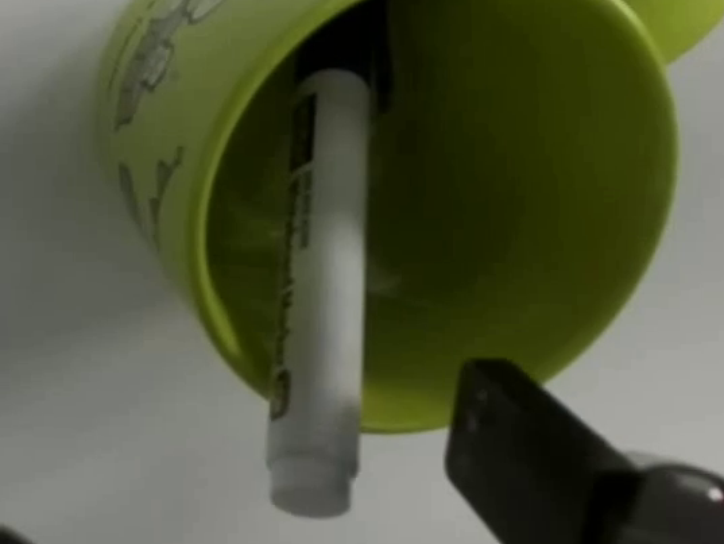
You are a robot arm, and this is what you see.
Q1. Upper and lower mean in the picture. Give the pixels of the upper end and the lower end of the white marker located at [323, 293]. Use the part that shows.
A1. [332, 69] and [314, 517]

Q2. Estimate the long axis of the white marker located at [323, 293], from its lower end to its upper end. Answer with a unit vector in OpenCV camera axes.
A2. x=0.01, y=-0.81, z=0.58

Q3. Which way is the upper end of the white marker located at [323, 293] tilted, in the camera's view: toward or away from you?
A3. Away.

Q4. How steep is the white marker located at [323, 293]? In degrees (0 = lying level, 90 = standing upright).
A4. 51°.

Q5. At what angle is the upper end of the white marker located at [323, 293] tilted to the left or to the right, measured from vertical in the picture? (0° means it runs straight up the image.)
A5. Right by 2°.

